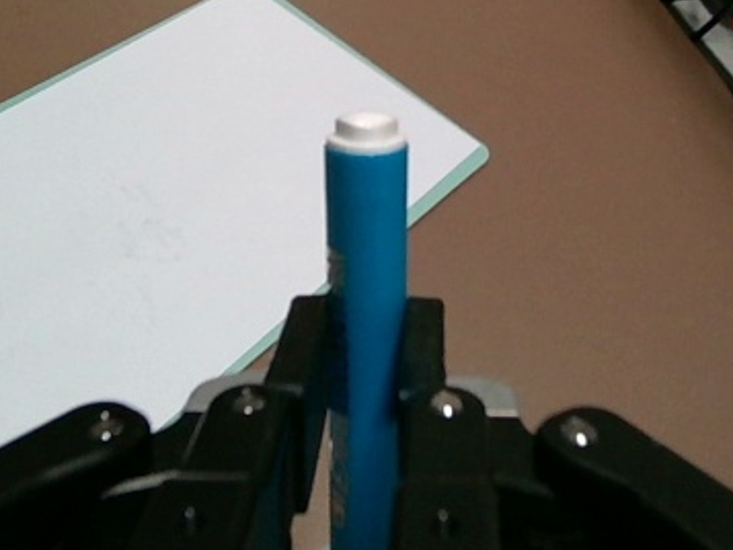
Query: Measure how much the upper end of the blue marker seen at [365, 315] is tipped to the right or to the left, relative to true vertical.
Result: 5 degrees to the left
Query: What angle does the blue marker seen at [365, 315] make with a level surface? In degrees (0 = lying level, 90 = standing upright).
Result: 50 degrees
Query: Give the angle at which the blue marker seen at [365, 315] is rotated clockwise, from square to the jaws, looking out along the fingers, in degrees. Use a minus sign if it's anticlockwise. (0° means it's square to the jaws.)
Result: 2
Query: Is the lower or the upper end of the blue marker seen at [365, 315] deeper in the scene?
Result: The lower end
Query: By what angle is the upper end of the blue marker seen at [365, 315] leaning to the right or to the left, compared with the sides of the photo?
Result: 1 degree to the right
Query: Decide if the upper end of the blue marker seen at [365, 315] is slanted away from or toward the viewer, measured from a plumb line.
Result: Away from the viewer
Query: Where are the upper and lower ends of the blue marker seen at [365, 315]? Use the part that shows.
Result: [368, 113] and [362, 549]
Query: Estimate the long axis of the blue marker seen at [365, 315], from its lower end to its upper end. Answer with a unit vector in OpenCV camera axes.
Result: [0.01, -0.95, -0.32]
